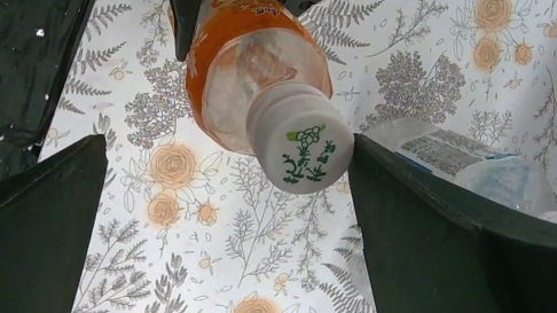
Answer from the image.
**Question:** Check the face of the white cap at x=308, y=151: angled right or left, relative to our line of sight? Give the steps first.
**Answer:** Normal (right, down, forward): (0.26, 0.46, -0.85)
Result: Right

